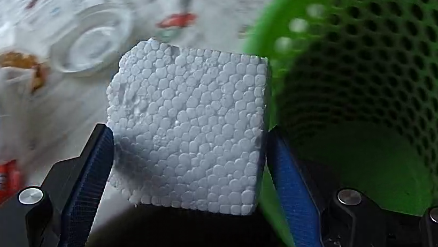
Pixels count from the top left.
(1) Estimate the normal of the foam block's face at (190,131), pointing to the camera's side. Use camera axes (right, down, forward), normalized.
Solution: [-0.12, -0.02, -0.99]
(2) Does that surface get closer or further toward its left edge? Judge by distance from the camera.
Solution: Further.
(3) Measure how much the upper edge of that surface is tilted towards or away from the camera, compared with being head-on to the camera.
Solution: 0 deg.
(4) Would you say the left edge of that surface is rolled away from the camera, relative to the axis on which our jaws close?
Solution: Yes.
